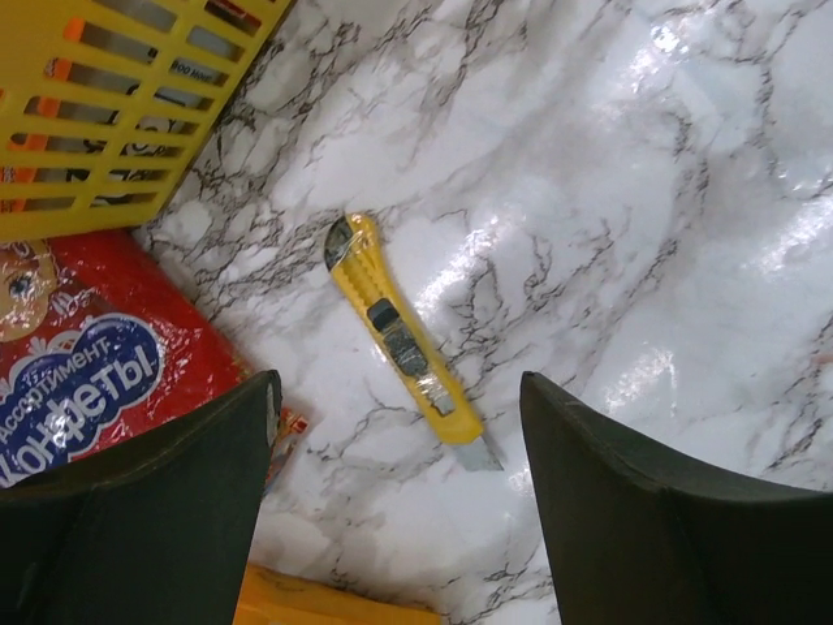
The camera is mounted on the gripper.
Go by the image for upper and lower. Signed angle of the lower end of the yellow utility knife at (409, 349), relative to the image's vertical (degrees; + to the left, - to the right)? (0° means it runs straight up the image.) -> -33
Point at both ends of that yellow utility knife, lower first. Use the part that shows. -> (490, 476) and (330, 224)
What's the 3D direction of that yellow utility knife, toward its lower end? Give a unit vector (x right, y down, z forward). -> x=0.54, y=0.84, z=-0.02
